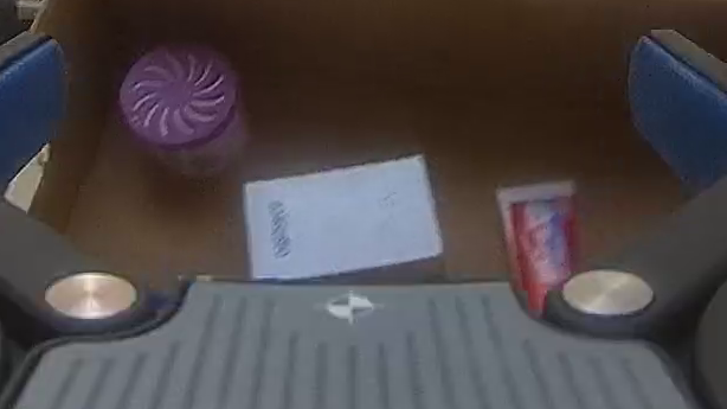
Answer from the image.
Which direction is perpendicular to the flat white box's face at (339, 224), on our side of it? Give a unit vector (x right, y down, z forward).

[-0.07, -0.37, -0.93]

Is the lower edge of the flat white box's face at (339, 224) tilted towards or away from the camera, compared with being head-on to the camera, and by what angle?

21° towards

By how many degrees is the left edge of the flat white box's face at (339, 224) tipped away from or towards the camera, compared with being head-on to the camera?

6° away

